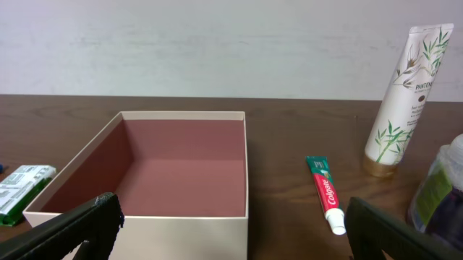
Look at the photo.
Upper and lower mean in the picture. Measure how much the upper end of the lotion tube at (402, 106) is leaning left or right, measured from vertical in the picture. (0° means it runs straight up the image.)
right by 22 degrees
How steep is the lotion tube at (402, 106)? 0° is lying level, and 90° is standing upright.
89 degrees
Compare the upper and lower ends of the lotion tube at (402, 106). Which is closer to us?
upper
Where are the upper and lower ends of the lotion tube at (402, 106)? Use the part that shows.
(435, 23) and (374, 176)
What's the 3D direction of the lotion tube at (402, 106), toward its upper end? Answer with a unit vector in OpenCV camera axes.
[0.00, -0.86, -0.50]
